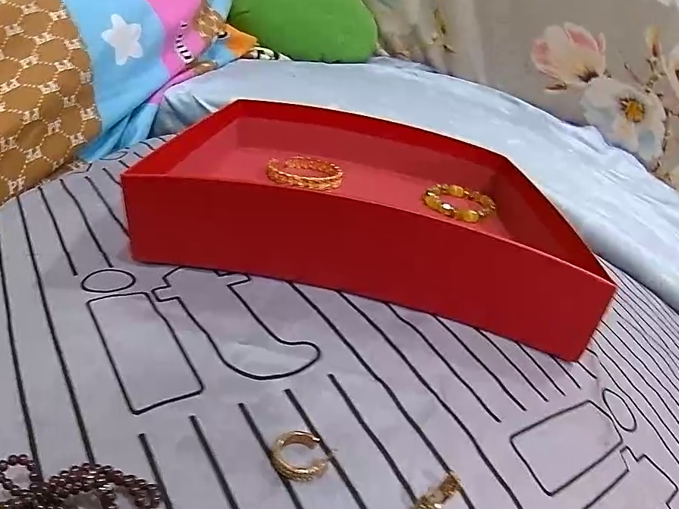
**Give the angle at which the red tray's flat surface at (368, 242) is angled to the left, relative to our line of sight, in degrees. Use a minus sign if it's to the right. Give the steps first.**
Normal (right, down, forward): (-0.08, 0.47, -0.88)
Result: 2

